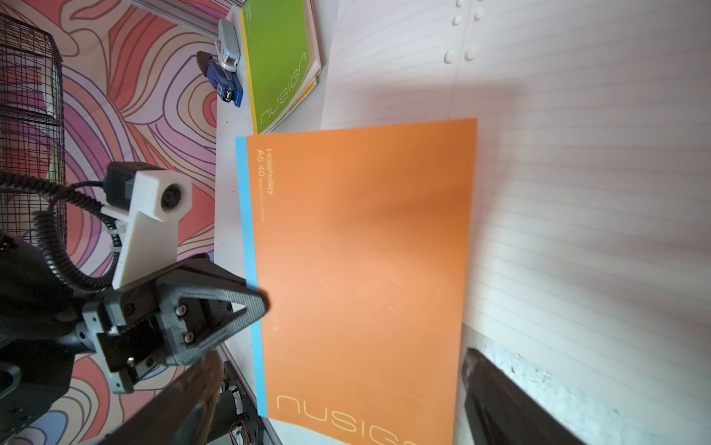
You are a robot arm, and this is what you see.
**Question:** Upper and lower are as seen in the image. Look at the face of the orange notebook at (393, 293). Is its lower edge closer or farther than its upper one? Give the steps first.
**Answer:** Normal (right, down, forward): (-0.28, 0.11, -0.95)
Result: Farther

